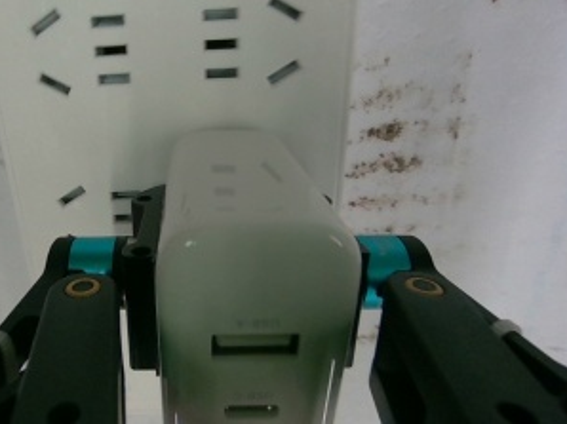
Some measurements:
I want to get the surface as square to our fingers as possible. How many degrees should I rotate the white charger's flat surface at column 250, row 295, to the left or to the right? turn it to the right by 1 deg
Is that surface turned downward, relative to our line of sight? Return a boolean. true
